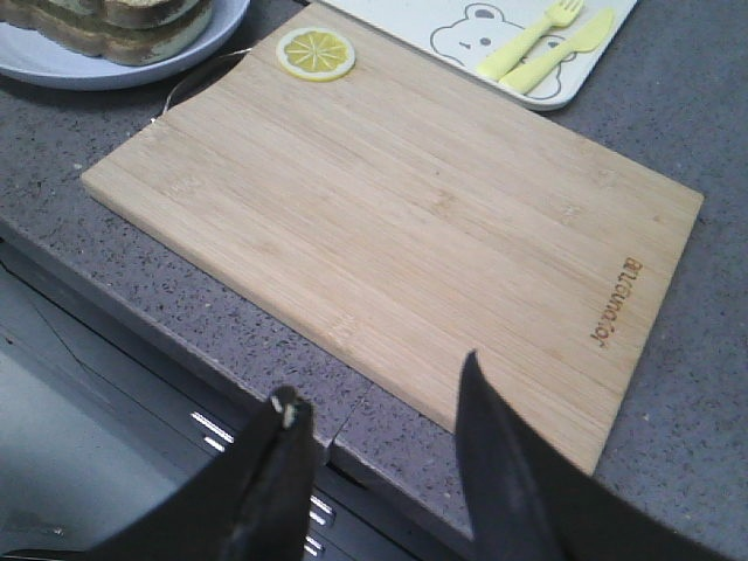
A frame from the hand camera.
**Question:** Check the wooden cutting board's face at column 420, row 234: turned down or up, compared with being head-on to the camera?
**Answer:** up

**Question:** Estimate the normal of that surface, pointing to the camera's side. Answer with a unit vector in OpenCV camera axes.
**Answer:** (0.11, -0.52, -0.85)

